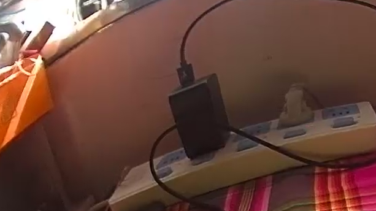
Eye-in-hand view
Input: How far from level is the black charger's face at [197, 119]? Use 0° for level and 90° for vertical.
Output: 89 degrees
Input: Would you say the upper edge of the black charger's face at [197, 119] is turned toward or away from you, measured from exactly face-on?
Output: Toward
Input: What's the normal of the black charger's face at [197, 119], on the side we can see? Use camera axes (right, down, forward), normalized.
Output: (-0.11, 0.23, -0.97)
